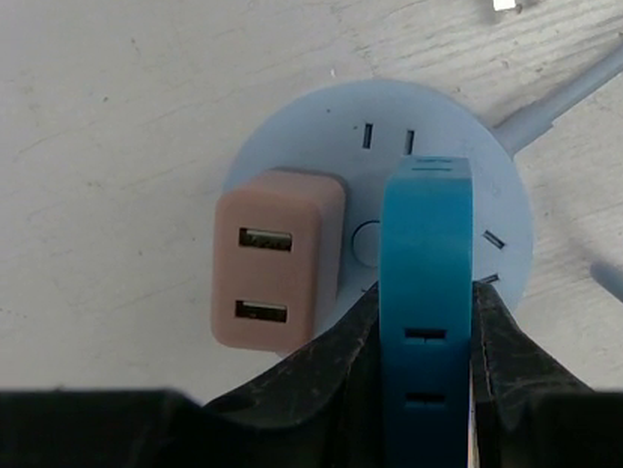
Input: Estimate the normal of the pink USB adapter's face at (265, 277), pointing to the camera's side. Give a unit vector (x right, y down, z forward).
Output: (-0.19, 0.20, -0.96)
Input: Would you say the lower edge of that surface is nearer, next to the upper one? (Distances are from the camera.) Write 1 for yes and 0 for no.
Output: 0
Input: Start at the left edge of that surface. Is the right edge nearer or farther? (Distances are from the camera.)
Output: Nearer
